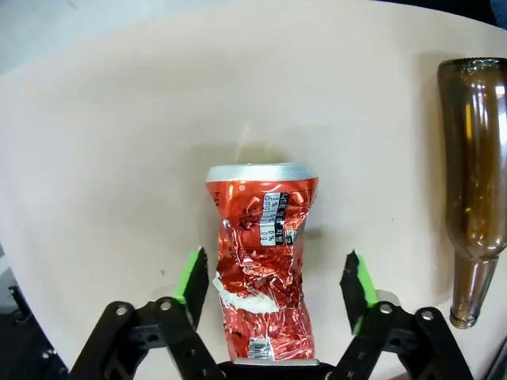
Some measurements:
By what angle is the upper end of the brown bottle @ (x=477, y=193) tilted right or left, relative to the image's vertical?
1 degree left
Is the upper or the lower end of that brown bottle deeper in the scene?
the lower end
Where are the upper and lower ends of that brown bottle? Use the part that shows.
(x=460, y=59) and (x=463, y=328)
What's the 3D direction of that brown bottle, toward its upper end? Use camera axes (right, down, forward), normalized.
(-0.30, -0.91, -0.27)
